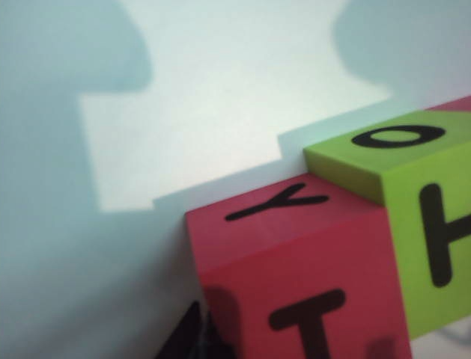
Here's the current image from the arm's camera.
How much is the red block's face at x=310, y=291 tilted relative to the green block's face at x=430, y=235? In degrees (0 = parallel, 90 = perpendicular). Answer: 1 degree.
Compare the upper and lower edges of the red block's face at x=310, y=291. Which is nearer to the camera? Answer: The upper edge.
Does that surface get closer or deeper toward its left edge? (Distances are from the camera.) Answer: Closer.
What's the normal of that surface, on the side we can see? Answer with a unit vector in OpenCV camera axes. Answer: x=0.23, y=0.17, z=-0.96
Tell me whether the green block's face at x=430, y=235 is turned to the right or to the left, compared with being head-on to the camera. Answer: To the right.
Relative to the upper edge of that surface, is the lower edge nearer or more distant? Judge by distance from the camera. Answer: More distant.
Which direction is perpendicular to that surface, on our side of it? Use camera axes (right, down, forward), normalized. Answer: x=0.24, y=0.18, z=-0.95
